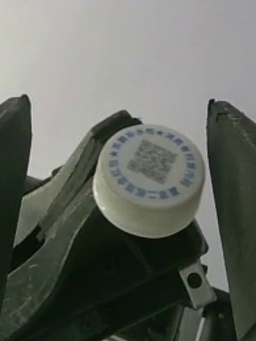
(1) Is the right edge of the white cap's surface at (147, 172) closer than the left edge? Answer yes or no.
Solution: No.
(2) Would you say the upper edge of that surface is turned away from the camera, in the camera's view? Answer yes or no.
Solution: Yes.
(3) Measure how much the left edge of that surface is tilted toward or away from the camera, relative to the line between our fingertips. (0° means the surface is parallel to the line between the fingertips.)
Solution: Toward the camera by 5°.
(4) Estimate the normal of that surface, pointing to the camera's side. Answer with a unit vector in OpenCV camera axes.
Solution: [0.10, -0.58, -0.81]
